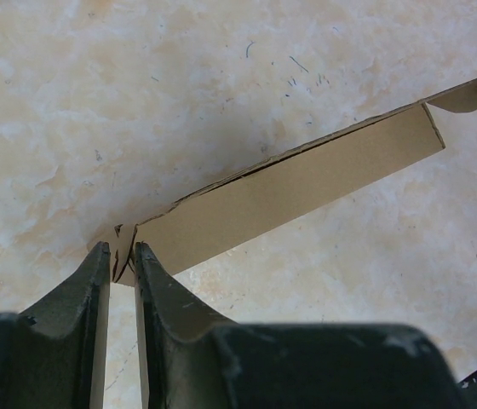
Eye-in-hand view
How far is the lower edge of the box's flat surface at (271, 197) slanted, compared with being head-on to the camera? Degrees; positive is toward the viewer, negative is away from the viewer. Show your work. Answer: Normal (right, down, forward): x=0.53, y=-0.03, z=-0.85
Result: 3
